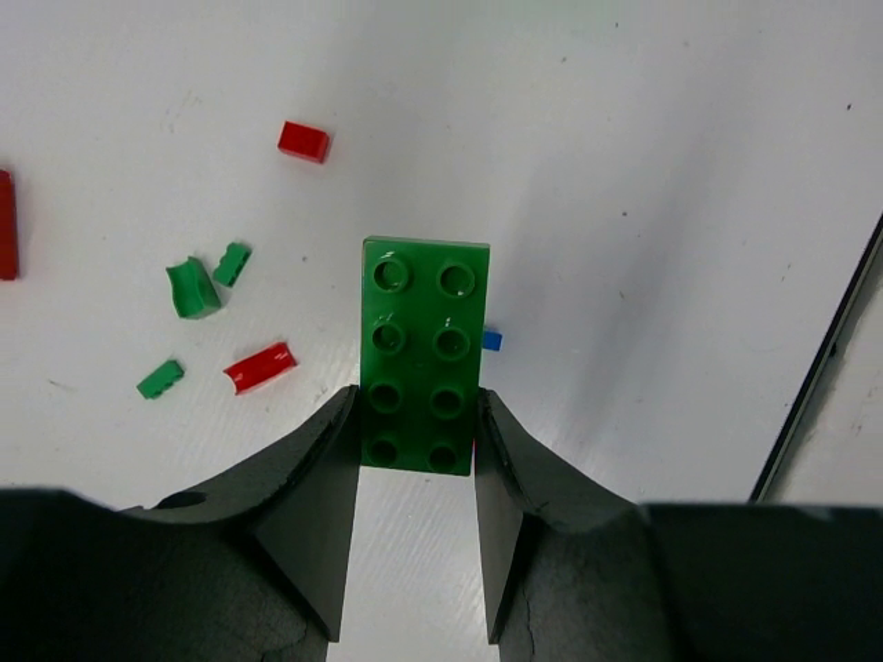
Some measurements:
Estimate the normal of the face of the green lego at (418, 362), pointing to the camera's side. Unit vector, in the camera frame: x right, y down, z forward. [-0.08, 0.23, -0.97]
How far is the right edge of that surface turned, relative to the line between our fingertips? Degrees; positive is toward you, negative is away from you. 4
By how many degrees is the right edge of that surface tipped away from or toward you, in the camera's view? toward by 7°
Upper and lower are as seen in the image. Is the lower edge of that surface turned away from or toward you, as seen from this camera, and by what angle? away by 17°
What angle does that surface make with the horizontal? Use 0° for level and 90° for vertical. 15°
